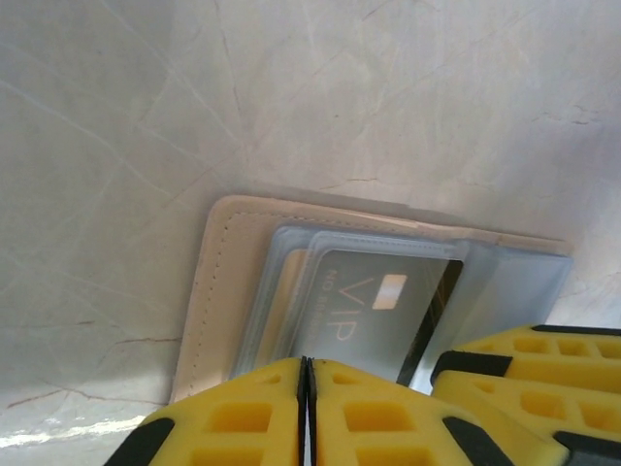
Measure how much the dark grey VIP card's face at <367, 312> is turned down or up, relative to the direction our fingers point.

Up by 1°

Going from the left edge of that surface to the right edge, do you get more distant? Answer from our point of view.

Yes

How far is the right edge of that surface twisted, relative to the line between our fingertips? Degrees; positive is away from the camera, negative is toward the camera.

28

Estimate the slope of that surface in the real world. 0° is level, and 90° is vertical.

2°

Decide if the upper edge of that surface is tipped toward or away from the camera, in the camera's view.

Toward the camera

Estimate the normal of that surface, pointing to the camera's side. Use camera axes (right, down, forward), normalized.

x=0.49, y=0.37, z=-0.79

